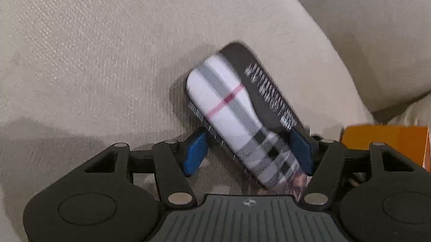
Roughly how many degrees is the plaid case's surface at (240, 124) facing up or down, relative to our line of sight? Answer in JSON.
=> {"direction": "down", "degrees": 3}
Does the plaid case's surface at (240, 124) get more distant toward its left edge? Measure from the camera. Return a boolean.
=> False
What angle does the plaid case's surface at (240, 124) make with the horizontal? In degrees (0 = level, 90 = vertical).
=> 16 deg.
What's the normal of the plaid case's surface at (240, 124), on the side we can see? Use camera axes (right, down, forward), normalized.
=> x=0.30, y=0.03, z=-0.95
